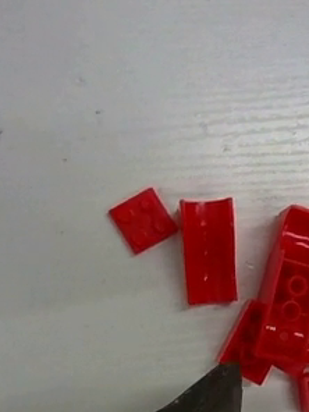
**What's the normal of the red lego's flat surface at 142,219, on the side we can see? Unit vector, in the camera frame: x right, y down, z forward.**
[-0.11, -0.08, -0.99]

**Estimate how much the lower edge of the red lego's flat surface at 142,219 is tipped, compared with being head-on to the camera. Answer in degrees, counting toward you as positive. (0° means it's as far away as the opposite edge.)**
3

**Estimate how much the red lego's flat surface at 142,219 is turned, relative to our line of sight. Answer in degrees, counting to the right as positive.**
-7

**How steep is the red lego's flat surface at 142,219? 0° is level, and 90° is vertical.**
6°

